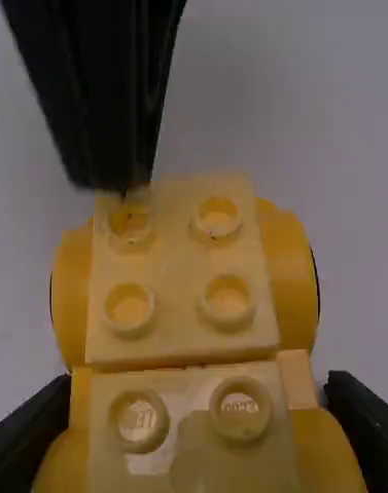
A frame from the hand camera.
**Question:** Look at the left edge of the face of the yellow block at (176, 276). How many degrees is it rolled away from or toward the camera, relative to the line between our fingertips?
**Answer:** 2 deg away from the camera

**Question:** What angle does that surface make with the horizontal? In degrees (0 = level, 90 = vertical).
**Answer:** 2 deg

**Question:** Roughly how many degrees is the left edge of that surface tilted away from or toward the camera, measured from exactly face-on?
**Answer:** 6 deg away from the camera

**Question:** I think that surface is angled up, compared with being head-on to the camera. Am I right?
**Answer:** yes

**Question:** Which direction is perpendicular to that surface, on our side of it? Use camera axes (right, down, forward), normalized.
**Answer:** x=-0.06, y=-0.45, z=-0.89

